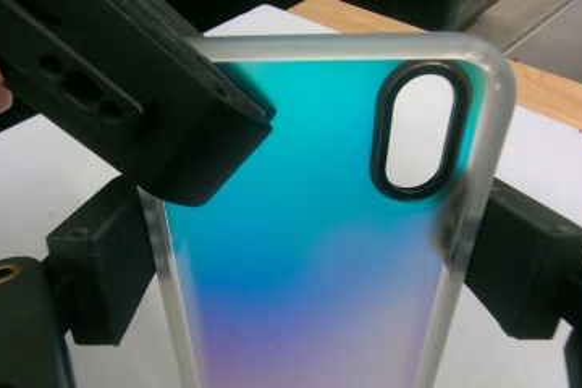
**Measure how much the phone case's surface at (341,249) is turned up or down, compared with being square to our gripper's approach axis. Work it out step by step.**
Normal (right, down, forward): (0.00, 0.47, -0.89)
Fingers: (-0.05, -0.31, 0.95)
Result: Down by 10°

